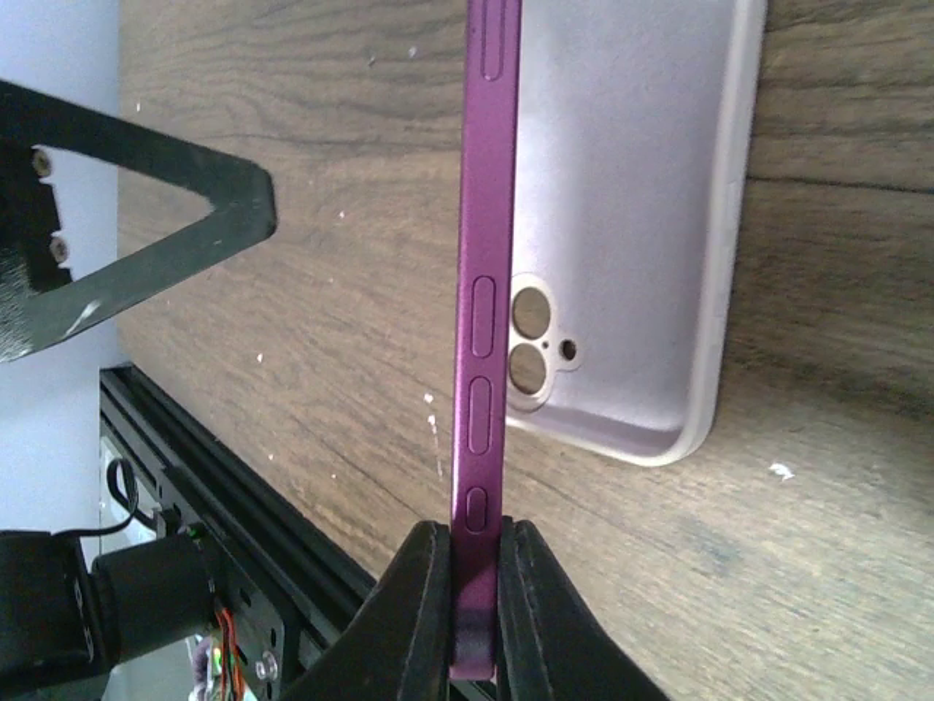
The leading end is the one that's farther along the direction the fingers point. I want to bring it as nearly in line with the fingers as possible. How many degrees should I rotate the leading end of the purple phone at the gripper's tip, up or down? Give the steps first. Ends: upper [495, 0]; lower [469, 679]
Axis, lower to upper (right, down, forward): (0.04, -0.99, -0.11)
Fingers: (0.01, -0.42, 0.91)
Result: turn it 71 deg down
